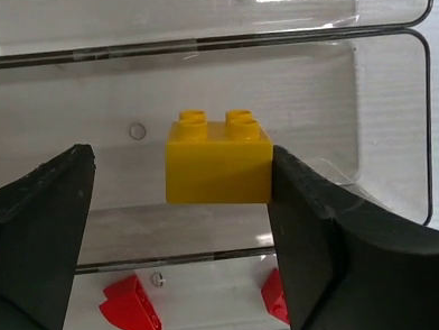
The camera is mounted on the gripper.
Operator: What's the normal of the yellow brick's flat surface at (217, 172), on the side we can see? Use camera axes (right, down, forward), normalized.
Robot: [0.08, 0.28, -0.96]
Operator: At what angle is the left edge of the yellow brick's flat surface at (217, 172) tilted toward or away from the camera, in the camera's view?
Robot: Toward the camera by 5°
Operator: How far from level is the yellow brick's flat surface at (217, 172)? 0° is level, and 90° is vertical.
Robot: 2°
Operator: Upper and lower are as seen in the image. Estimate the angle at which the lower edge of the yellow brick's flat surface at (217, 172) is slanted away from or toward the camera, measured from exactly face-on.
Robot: Away from the camera by 17°
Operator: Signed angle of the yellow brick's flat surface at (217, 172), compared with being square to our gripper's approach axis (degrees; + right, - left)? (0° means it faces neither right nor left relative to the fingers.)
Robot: 2
